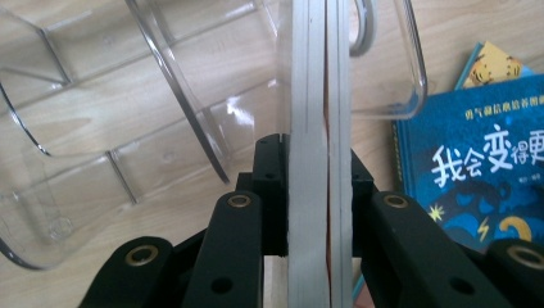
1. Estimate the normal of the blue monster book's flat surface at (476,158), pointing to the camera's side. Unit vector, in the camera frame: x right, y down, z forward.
[0.16, 0.10, -0.98]
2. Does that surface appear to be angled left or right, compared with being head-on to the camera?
right
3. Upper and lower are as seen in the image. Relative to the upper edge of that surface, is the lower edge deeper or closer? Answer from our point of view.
deeper
